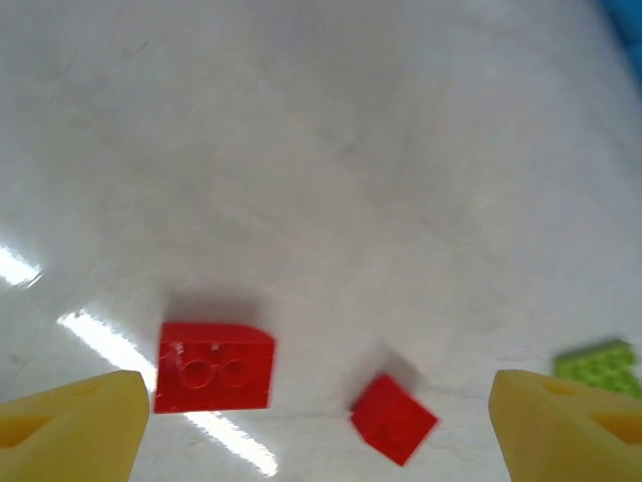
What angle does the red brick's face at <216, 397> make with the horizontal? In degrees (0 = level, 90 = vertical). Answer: 5 deg
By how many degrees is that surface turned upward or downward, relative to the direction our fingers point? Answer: Upward by 15 deg
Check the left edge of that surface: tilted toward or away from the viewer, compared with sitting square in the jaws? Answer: Toward the viewer
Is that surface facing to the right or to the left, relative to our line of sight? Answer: To the right
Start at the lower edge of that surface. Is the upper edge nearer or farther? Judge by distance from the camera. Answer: Nearer
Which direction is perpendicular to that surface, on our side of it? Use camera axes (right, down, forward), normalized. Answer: x=0.41, y=0.16, z=-0.90
